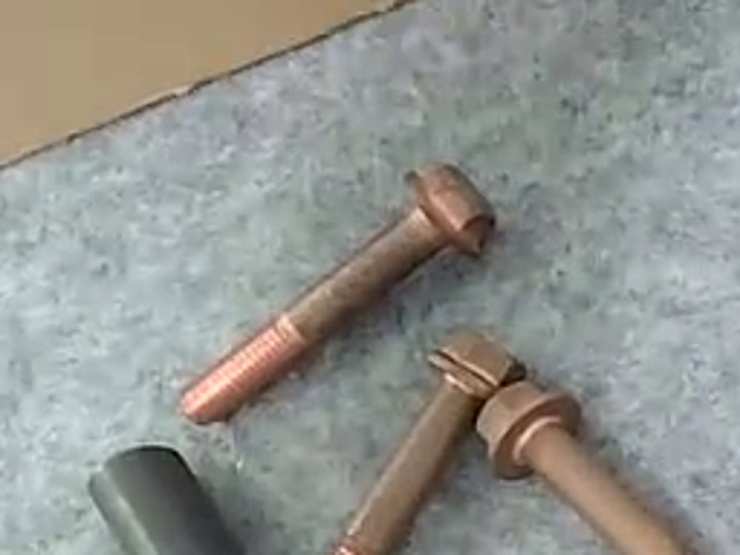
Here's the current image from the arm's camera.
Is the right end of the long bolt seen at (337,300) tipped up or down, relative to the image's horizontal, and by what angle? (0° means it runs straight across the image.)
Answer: Up by 39 deg.
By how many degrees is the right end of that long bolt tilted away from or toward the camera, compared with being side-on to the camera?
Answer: Toward the camera by 17 deg.
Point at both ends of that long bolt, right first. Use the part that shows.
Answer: (477,188) and (189,418)
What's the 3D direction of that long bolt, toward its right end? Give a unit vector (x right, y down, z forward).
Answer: (0.73, -0.63, -0.26)
